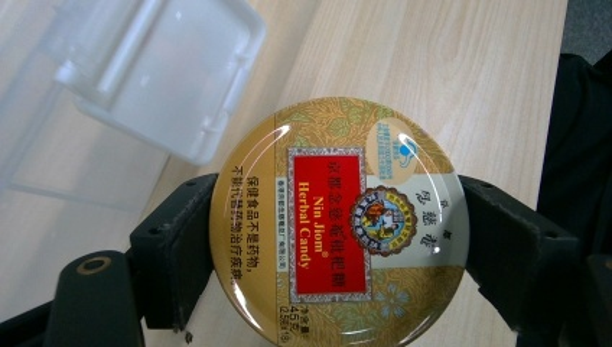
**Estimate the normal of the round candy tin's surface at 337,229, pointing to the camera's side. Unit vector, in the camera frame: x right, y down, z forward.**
x=0.01, y=-0.14, z=-0.99

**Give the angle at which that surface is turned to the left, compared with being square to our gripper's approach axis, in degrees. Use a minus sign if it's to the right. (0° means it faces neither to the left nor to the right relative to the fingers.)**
-1

